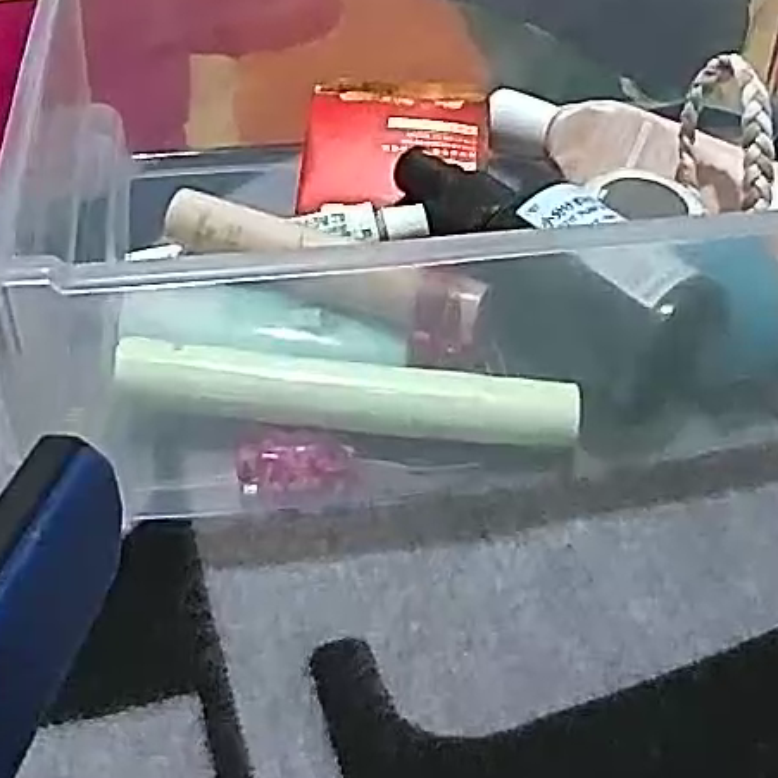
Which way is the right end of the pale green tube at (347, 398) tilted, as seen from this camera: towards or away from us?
Away from us.
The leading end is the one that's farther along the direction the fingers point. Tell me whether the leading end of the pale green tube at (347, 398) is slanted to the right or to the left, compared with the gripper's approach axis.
To the right.
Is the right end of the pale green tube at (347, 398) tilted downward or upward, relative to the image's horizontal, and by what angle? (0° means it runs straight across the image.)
Downward by 7 degrees.
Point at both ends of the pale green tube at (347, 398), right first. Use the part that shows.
(582, 422) and (114, 366)
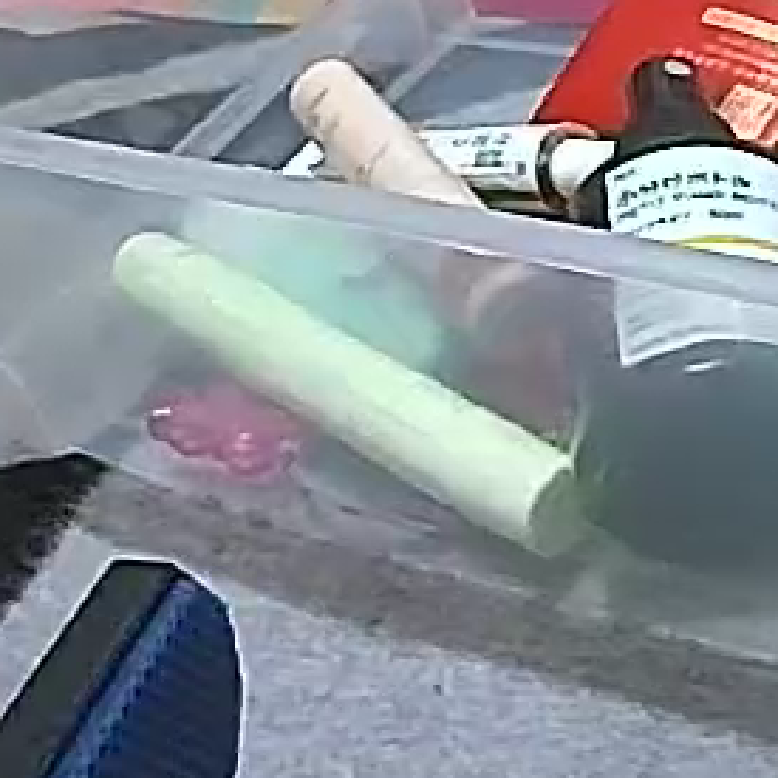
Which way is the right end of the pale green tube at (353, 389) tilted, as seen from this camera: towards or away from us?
Towards us.
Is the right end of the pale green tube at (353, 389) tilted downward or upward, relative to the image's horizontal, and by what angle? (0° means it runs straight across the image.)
Downward by 31 degrees.
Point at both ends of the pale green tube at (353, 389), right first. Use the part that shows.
(587, 528) and (122, 245)
